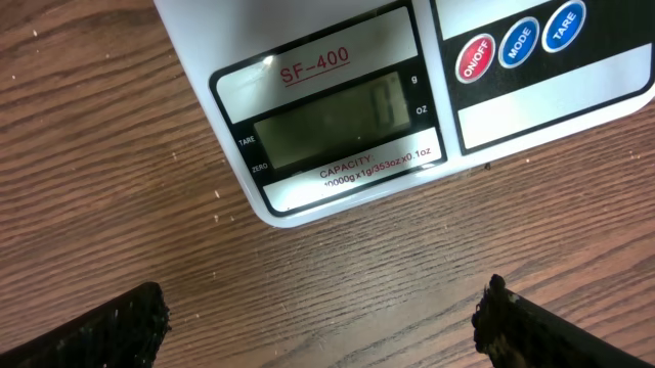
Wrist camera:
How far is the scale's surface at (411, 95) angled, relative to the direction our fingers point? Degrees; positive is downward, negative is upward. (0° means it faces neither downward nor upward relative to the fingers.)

-3

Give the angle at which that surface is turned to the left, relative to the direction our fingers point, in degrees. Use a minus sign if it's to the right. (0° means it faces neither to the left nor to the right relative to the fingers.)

-3

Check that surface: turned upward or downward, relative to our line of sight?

down

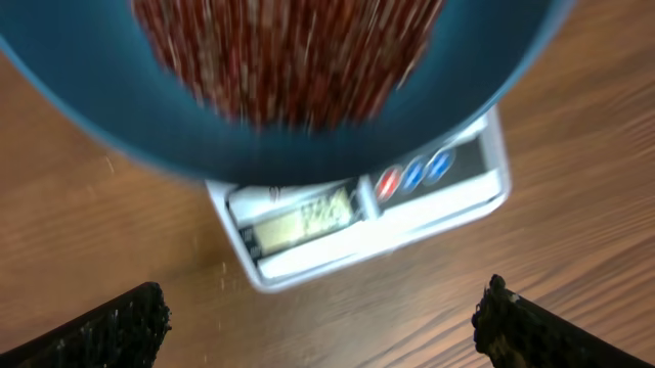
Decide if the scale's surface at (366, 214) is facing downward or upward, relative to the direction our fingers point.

up

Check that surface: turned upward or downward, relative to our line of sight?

down

